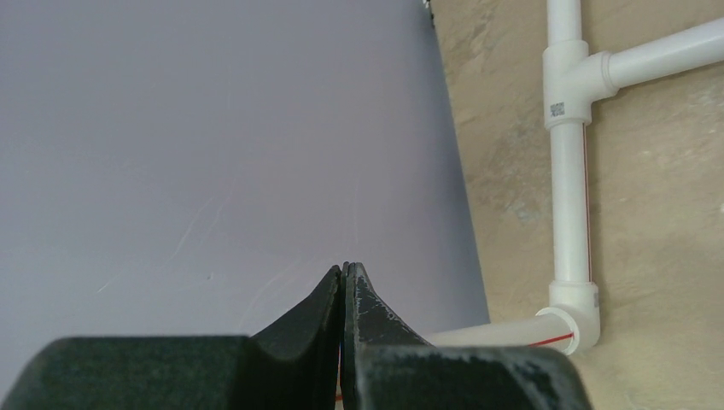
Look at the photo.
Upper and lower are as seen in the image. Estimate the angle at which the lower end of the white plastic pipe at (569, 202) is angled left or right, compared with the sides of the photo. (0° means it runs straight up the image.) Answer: 1° right
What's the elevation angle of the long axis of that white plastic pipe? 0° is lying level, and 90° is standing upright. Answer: 2°
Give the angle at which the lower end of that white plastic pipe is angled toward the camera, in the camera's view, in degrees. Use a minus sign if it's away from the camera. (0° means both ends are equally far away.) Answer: 6
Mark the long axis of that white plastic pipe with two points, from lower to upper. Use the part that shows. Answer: (571, 281) and (567, 123)
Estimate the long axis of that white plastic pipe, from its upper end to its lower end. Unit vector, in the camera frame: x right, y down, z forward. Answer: [-0.02, 1.00, -0.09]
